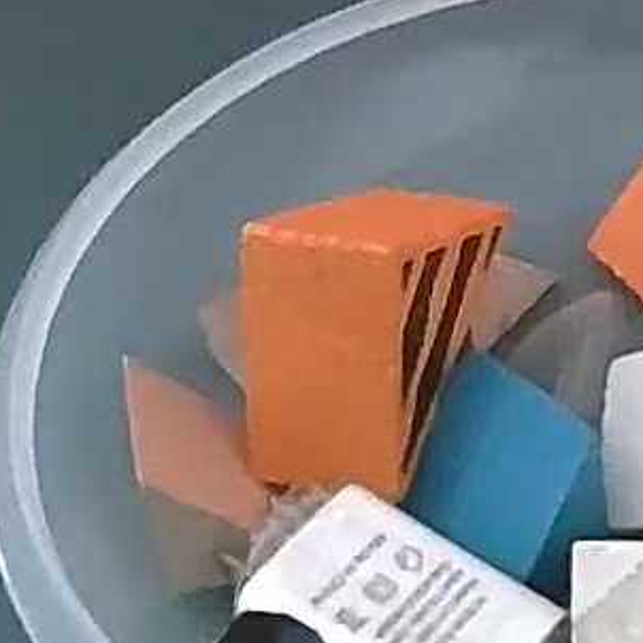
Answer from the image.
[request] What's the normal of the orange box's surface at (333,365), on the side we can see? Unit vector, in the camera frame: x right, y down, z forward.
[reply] (-0.52, 0.23, -0.83)
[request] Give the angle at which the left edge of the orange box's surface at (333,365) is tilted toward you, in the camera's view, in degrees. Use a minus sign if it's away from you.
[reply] -32
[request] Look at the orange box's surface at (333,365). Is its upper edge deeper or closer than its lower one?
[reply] Closer
